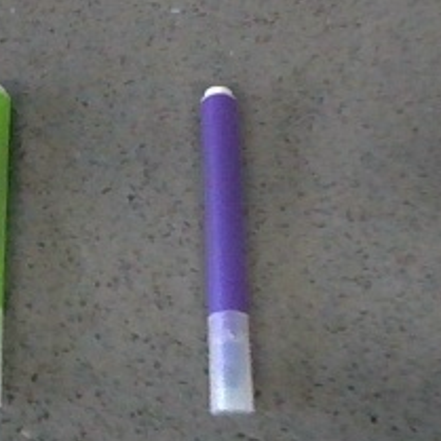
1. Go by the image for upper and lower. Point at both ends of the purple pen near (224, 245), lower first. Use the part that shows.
(231, 413) and (219, 87)
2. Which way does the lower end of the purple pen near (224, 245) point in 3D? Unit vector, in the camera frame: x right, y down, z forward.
(0.03, 0.93, -0.37)
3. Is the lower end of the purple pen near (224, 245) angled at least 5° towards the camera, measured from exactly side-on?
Yes
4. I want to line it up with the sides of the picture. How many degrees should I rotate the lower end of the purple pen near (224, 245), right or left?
Turn it left by 2°
